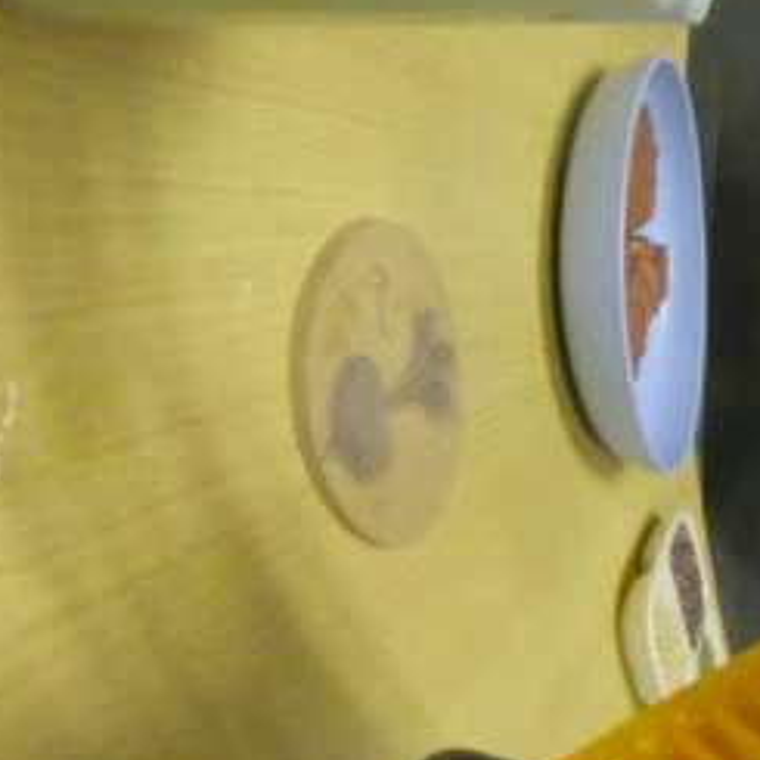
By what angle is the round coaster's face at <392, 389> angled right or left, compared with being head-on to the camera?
64° right.
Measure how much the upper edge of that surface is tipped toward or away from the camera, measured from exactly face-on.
6° away.
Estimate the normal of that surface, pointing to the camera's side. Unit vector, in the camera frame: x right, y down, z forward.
(0.90, -0.04, -0.44)
